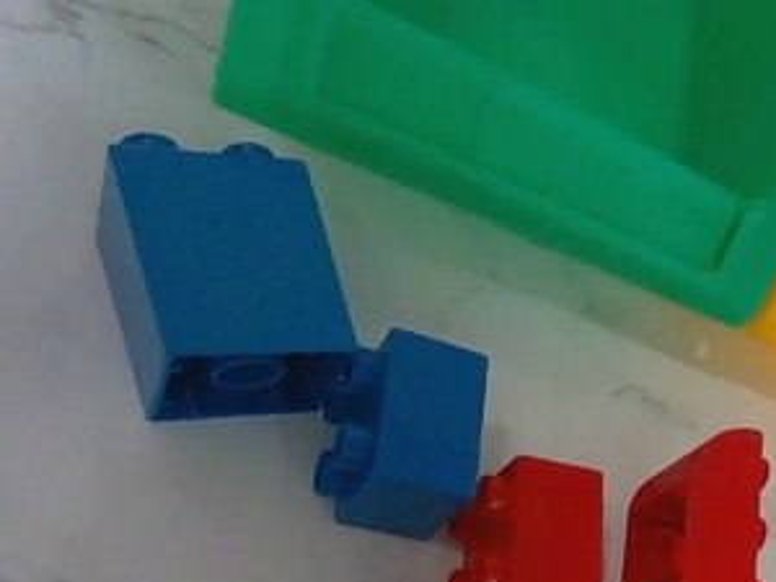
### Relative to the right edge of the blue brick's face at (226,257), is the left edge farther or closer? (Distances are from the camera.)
Closer

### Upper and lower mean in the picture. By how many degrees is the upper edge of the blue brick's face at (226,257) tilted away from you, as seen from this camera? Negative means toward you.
30

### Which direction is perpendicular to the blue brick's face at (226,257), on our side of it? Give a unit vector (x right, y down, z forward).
x=0.28, y=-0.47, z=-0.84

